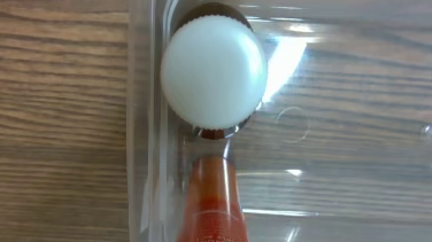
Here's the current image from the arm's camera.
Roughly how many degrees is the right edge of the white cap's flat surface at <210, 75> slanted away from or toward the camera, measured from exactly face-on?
toward the camera by 1 degree
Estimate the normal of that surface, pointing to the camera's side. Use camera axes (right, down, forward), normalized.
(-0.01, 0.11, -0.99)
